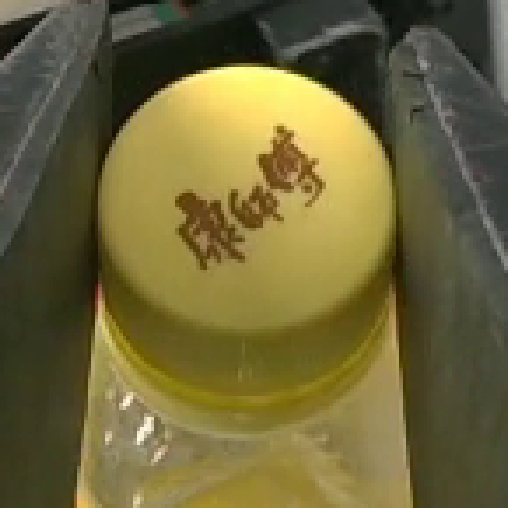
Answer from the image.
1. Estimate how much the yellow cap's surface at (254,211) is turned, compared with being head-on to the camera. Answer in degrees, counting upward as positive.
18
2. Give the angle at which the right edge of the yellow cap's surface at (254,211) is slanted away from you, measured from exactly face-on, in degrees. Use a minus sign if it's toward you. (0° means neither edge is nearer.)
2
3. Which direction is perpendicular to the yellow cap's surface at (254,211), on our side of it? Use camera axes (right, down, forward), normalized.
(0.03, -0.29, -0.96)
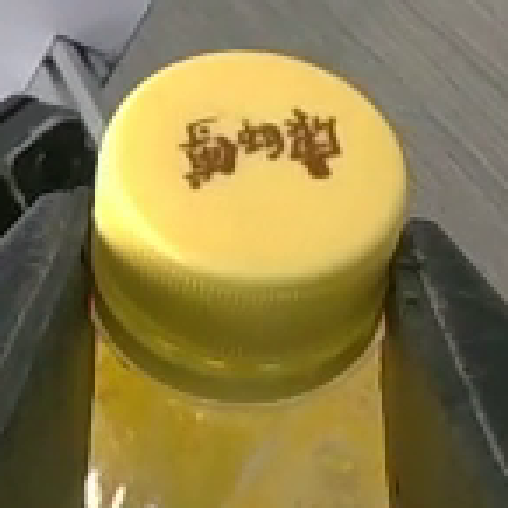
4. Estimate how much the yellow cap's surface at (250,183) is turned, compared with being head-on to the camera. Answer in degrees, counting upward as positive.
37
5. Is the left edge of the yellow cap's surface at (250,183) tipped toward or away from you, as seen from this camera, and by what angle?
Toward by 6°.
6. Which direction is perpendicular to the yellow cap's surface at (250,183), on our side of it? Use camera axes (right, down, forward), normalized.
(0.08, -0.55, -0.83)
